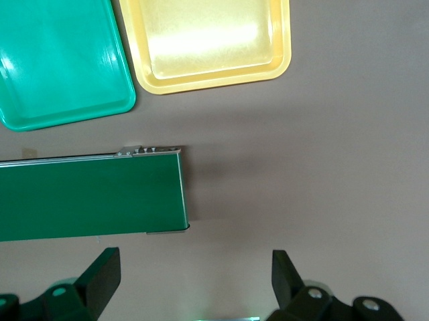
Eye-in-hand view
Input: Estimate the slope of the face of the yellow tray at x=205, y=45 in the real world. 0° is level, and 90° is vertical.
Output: 0°
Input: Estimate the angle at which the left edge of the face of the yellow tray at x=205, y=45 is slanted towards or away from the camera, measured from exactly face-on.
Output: 2° away from the camera
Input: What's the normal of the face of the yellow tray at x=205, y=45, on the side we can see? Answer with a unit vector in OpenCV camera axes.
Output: (0.00, 0.31, -0.95)
